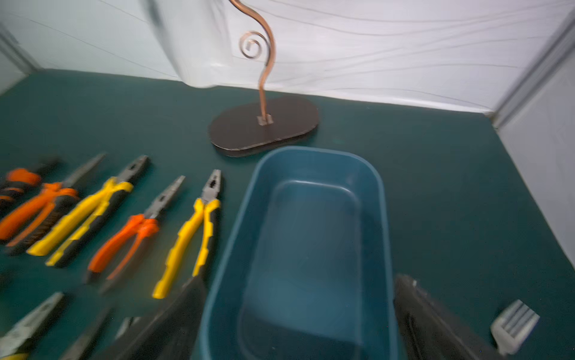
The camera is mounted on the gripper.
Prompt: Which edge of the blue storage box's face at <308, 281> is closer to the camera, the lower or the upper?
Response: lower

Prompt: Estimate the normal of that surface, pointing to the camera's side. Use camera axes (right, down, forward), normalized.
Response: x=-0.06, y=-0.61, z=-0.79

